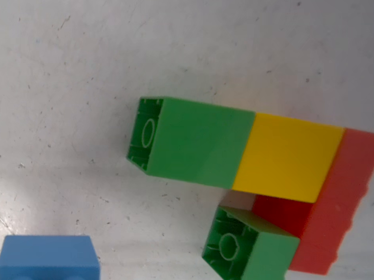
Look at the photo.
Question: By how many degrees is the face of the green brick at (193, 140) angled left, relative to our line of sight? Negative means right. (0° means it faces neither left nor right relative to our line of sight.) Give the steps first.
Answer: Normal (right, down, forward): (0.43, 0.15, -0.89)
Result: -27

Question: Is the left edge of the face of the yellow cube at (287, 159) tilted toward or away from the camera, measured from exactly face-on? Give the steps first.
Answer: Normal (right, down, forward): (0.45, 0.13, -0.88)
Result: toward

